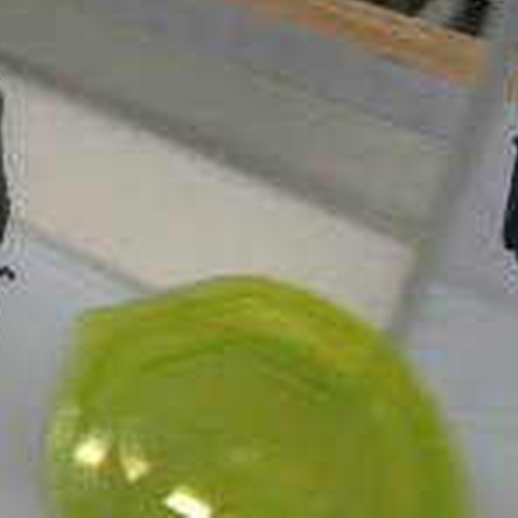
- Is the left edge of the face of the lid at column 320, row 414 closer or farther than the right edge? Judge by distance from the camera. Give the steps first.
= Normal (right, down, forward): x=0.09, y=-0.63, z=-0.77
Result: Closer.
